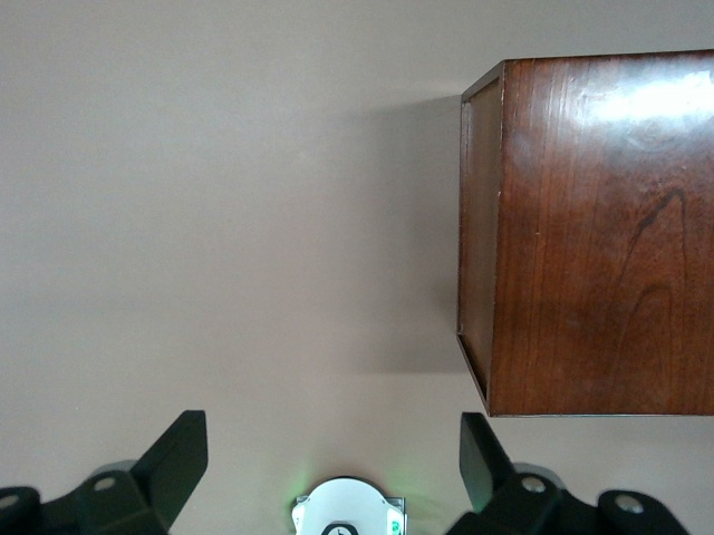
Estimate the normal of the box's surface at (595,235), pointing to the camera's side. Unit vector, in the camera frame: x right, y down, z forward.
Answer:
[-0.06, 0.24, -0.97]
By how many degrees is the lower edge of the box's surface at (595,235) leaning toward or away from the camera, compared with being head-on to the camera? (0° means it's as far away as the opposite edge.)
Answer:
11 degrees away from the camera
